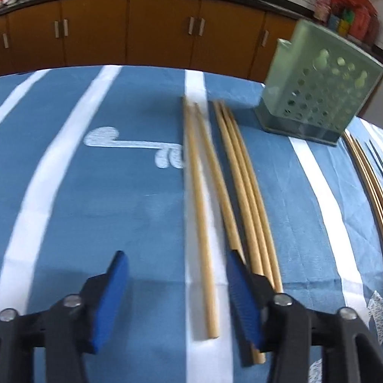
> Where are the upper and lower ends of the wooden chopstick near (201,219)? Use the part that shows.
(185,99) and (212,338)
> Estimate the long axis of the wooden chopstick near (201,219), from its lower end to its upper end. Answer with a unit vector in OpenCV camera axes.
x=-0.08, y=-0.78, z=0.62
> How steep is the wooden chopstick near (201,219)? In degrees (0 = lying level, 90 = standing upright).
0°
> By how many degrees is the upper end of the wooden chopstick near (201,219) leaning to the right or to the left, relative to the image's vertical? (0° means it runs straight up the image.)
to the left by 7°
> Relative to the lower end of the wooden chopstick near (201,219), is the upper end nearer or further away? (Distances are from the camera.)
further away
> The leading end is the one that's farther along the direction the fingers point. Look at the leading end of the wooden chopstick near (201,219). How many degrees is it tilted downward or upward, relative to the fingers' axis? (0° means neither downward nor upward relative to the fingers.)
upward by 38°
